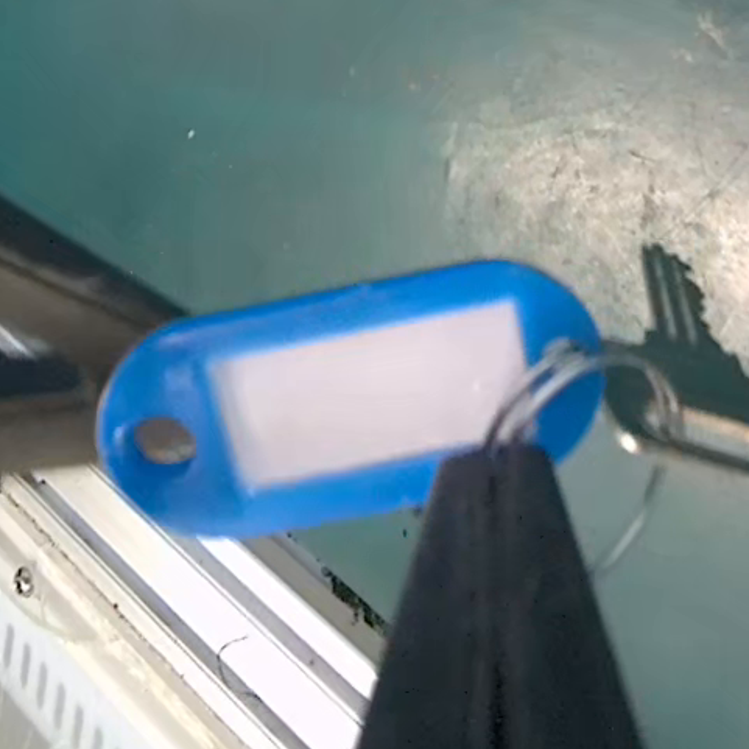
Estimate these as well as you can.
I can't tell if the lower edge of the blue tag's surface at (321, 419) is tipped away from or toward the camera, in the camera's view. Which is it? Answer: away
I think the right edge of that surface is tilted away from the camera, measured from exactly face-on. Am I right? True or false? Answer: false
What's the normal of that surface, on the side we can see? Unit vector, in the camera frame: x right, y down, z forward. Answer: x=-0.12, y=0.52, z=-0.85
